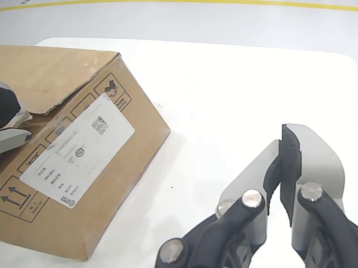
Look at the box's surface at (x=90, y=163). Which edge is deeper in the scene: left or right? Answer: the right edge
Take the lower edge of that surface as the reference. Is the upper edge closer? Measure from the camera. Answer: yes
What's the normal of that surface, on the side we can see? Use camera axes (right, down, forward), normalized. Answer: x=0.80, y=0.15, z=-0.58
